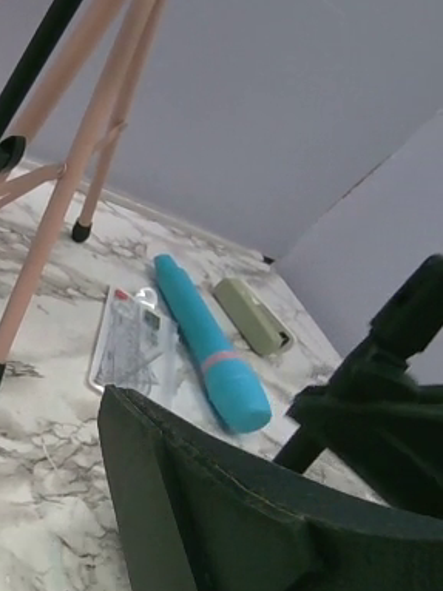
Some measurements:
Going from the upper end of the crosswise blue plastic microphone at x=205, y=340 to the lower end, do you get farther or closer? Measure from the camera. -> closer
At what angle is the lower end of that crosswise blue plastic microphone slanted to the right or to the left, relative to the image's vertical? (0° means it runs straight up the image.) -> 29 deg right
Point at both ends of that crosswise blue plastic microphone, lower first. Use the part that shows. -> x=254, y=430 and x=159, y=255
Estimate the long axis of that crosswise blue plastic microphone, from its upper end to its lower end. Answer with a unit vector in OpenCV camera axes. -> x=0.37, y=0.63, z=-0.68
